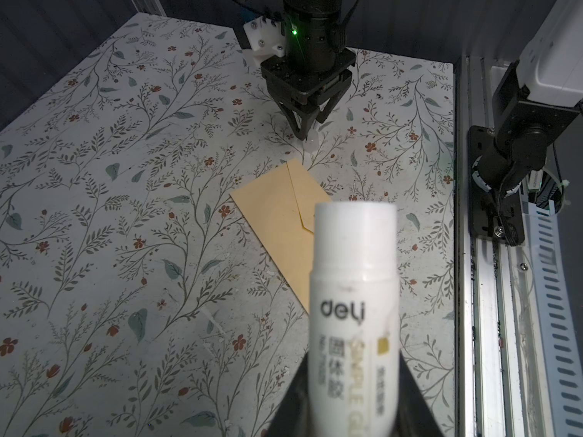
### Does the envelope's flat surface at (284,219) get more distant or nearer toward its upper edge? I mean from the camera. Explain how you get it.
Normal (right, down, forward): [-0.15, -0.51, -0.85]
Result: More distant

